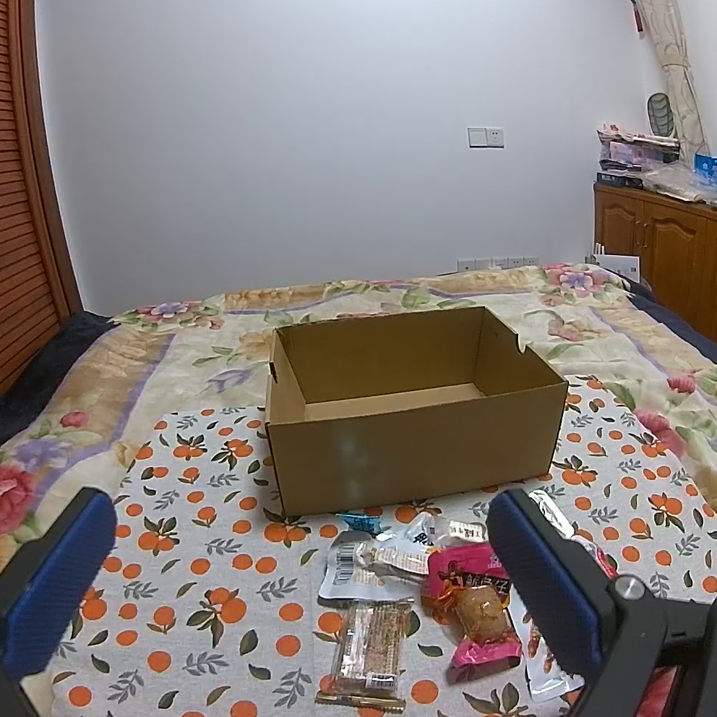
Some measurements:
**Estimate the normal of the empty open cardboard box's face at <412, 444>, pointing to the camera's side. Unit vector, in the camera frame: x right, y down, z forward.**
[0.15, 0.46, -0.87]

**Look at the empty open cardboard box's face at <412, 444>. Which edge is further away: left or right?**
Right.

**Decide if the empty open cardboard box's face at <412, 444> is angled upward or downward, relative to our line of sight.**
Down.

